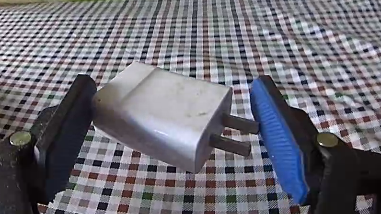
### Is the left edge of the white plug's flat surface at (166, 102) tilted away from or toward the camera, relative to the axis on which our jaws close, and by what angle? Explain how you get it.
Normal (right, down, forward): (-0.03, -0.62, -0.79)
Line between the fingertips: (1.00, -0.01, 0.06)
Result: 4 deg away

